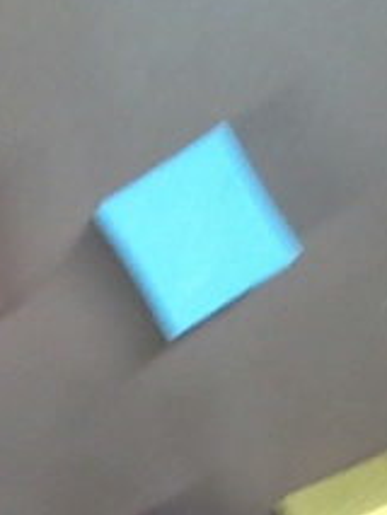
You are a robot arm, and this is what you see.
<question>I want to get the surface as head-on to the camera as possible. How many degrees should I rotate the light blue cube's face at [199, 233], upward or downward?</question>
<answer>turn it upward by 1°</answer>
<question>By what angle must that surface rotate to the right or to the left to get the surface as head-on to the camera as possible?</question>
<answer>turn it to the left by 5°</answer>
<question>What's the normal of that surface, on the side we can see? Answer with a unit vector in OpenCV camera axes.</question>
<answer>(0.09, 0.03, -1.00)</answer>
